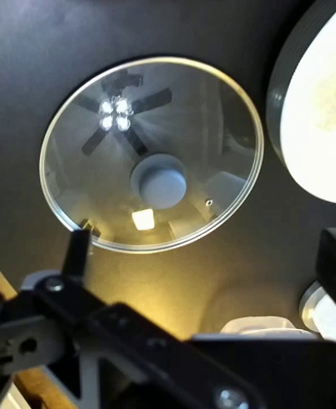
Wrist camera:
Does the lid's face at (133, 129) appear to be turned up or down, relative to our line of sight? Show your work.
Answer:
Normal (right, down, forward): [0.23, 0.60, -0.77]
Result: Down.
